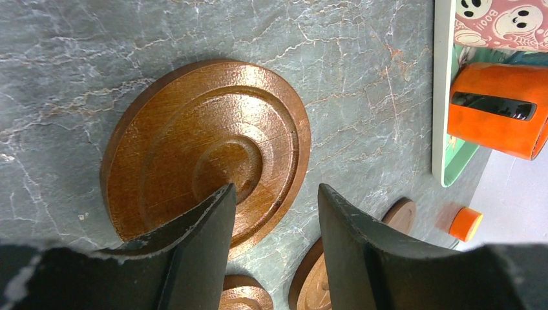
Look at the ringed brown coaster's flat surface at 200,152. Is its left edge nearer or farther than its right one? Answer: Nearer
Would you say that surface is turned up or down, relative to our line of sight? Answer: Down
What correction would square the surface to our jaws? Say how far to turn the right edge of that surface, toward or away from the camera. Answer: Turn it 40 deg toward the camera
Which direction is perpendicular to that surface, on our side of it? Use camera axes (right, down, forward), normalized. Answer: [0.63, 0.35, -0.69]
